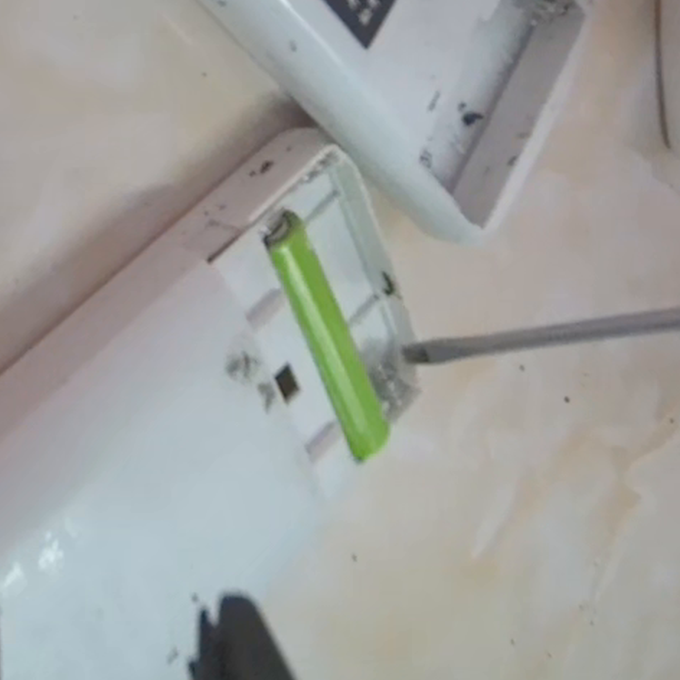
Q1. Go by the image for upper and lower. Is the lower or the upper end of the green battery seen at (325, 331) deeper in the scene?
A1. The lower end.

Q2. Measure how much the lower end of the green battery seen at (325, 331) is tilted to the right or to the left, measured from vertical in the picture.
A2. 24° to the right.

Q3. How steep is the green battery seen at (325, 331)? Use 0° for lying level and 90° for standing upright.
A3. 4°.

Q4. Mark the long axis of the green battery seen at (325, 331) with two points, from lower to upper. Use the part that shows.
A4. (379, 454) and (274, 216)

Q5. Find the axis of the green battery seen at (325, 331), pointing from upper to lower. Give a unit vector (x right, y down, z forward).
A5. (0.34, 0.76, 0.55)

